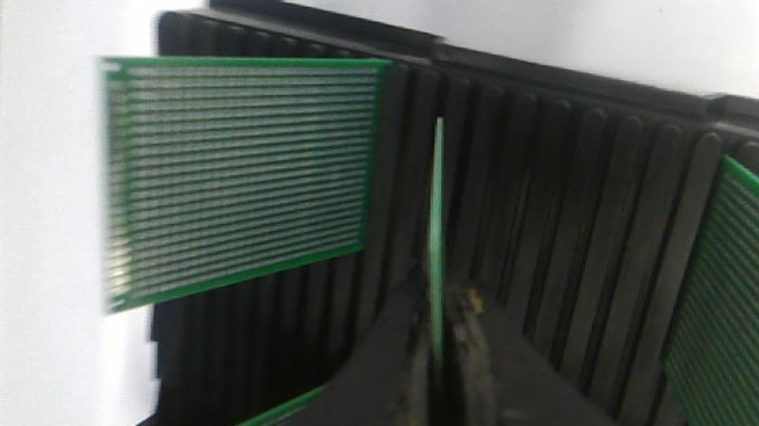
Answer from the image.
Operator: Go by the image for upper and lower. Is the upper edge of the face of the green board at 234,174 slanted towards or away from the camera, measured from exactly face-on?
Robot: towards
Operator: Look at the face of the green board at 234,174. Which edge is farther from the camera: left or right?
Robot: right
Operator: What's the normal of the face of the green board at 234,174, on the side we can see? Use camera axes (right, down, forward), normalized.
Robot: [0.66, 0.35, -0.66]
